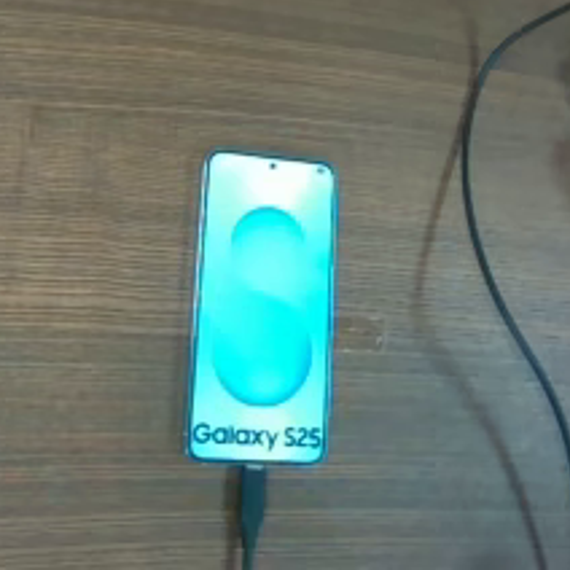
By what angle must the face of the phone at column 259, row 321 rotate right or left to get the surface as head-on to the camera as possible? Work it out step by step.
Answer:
Normal (right, down, forward): [0.36, -0.02, -0.93]
Result: Turn it 19 deg left.
